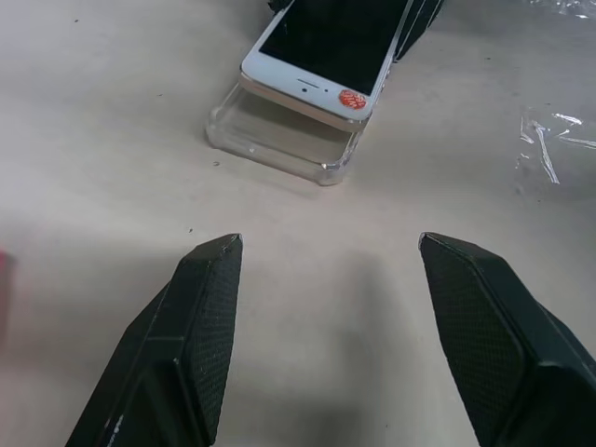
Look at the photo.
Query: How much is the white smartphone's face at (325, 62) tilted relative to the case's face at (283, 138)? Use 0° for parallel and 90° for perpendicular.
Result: 2°
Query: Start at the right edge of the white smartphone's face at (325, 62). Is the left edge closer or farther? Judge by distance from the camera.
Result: Closer
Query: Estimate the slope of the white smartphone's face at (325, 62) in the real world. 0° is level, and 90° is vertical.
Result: 4°
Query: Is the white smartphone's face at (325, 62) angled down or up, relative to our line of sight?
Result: Up
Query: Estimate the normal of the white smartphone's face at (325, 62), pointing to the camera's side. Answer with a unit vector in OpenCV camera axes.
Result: [0.10, -0.46, -0.88]
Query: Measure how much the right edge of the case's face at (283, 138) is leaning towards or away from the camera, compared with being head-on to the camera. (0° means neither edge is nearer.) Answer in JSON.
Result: {"direction": "away", "degrees": 3}
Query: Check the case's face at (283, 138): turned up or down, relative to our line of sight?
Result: Up
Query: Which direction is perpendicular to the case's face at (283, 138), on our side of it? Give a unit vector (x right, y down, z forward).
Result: [0.07, -0.47, -0.88]
